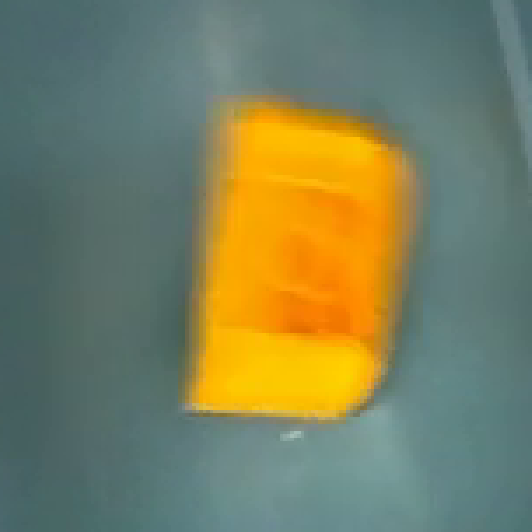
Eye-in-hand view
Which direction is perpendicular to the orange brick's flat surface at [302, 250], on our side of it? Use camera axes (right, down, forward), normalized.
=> [0.10, -0.08, -0.99]
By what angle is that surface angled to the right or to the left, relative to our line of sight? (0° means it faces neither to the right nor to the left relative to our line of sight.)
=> 8° right
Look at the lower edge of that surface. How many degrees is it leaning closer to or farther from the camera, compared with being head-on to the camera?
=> 5° closer
